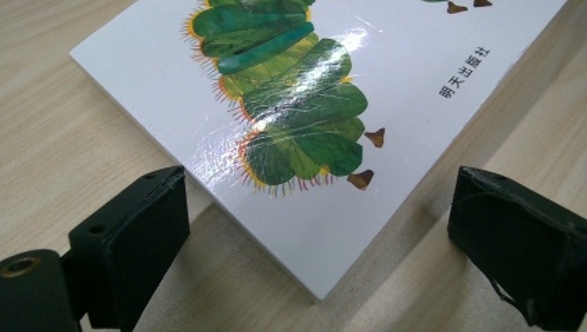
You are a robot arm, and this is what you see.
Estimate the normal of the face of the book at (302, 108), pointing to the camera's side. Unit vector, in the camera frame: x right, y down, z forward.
[-0.03, -0.36, -0.93]
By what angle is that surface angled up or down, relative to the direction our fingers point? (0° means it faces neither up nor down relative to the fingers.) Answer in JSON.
{"direction": "up", "degrees": 39}
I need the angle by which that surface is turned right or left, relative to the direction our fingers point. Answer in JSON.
{"direction": "left", "degrees": 2}
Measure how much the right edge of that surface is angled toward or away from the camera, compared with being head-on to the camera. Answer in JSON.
{"direction": "none", "degrees": 0}
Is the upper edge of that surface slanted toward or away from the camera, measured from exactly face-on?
Away.
